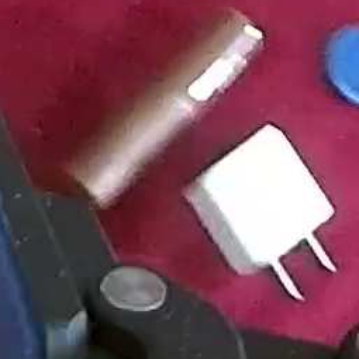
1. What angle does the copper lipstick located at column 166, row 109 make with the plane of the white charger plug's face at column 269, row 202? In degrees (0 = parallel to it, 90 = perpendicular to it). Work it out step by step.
Ends: right column 252, row 22; left column 76, row 192
Axis, left to right (right, down, forward): [0.67, -0.65, 0.36]
Other normal: [0.25, -0.08, -0.97]
Result: 7 degrees
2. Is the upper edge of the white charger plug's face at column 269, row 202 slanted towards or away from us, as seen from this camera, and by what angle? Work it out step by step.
Normal (right, down, forward): [0.25, -0.08, -0.97]
Result: Away from us by 4 degrees
